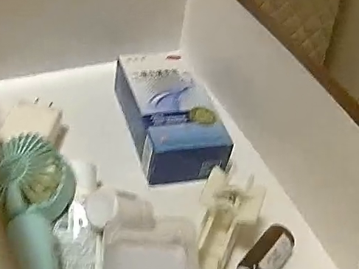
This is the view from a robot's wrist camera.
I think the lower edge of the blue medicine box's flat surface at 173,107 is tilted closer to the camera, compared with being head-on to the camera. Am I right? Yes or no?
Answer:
Yes
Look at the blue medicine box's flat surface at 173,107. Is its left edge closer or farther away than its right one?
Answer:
Closer
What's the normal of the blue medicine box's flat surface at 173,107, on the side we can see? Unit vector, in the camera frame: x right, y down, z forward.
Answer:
x=0.18, y=-0.71, z=-0.68
